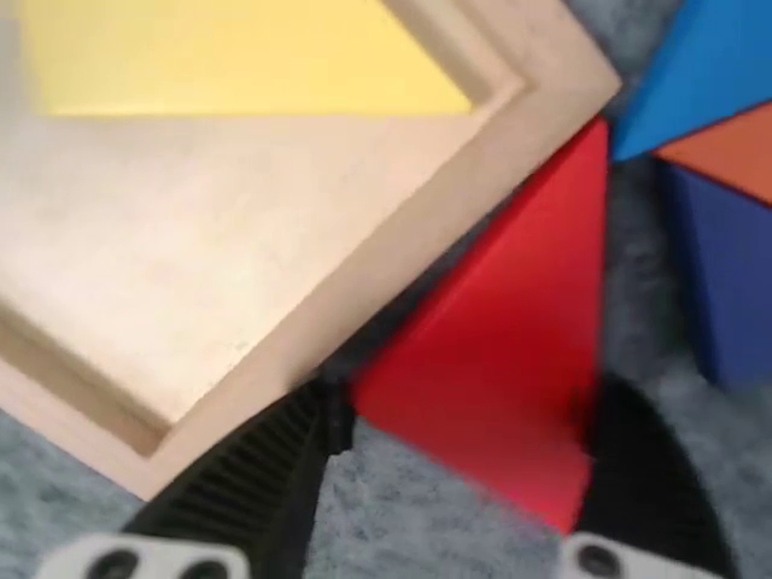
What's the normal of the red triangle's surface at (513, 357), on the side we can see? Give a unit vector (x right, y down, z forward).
(-0.06, 0.37, -0.93)
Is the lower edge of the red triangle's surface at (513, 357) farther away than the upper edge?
yes
